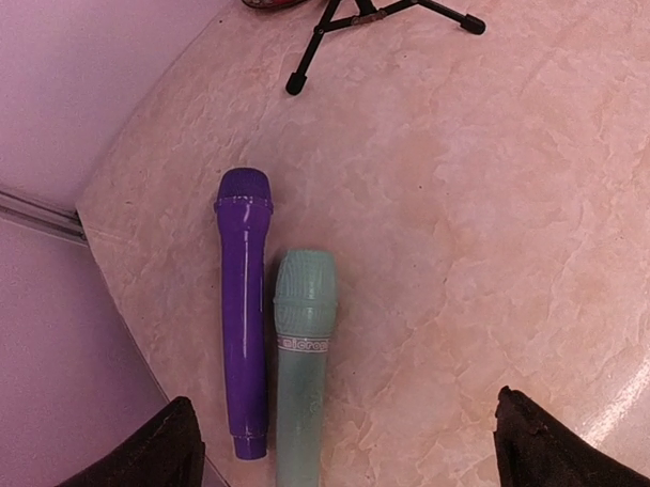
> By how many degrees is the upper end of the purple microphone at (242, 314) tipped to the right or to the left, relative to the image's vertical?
To the left by 2 deg
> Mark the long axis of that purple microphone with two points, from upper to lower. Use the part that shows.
(242, 168) and (253, 459)
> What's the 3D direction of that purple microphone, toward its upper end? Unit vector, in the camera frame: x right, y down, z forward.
x=-0.04, y=-0.99, z=0.16
